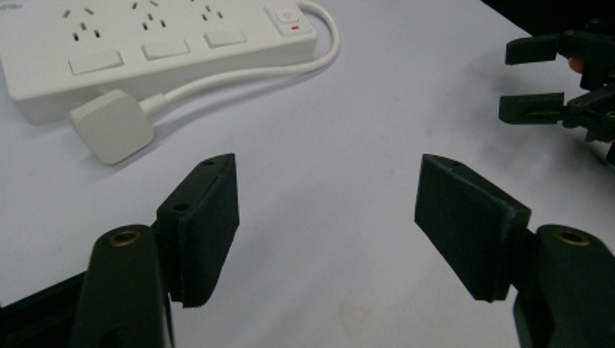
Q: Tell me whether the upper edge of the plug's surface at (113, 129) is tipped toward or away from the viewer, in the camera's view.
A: Toward the viewer.
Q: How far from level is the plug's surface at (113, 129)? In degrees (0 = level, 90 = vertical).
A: 59°.
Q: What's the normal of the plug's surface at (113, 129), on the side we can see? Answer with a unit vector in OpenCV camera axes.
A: [0.68, 0.38, -0.63]
